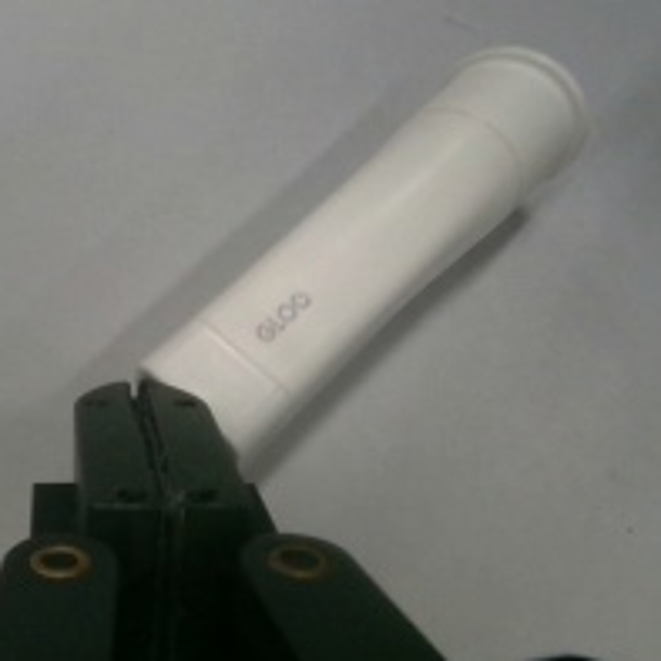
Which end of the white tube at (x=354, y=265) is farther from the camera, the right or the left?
right
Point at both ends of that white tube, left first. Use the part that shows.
(x=189, y=418) and (x=564, y=70)
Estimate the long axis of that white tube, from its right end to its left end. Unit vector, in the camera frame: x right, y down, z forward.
(-0.62, 0.62, -0.47)
